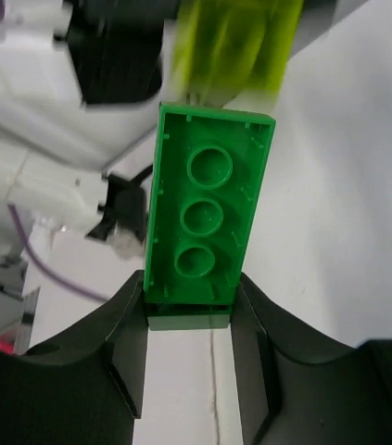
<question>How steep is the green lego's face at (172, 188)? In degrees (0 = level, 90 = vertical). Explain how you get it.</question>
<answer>Normal (right, down, forward): [0.06, 0.37, -0.93]
Up: [-0.67, -0.39, -0.64]
Result: 66°.</answer>
